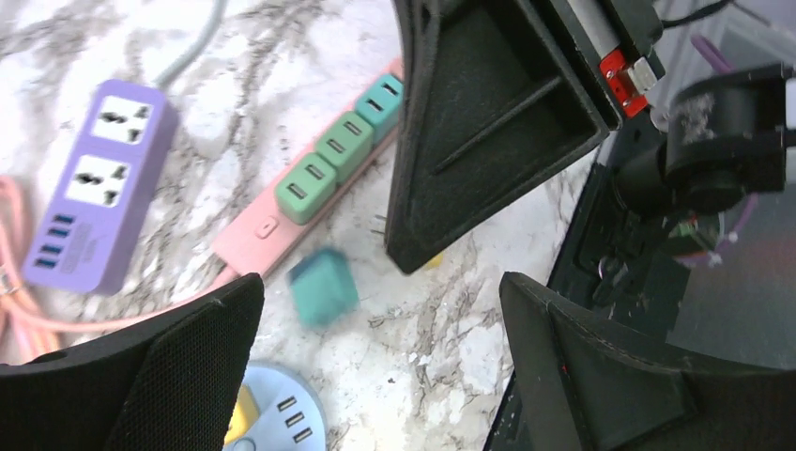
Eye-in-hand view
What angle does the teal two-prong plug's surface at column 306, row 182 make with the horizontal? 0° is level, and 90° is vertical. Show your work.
Normal (right, down, forward): [0.20, -0.19, -0.96]
Up: [0.17, -0.23, -0.96]
Result: 3 degrees
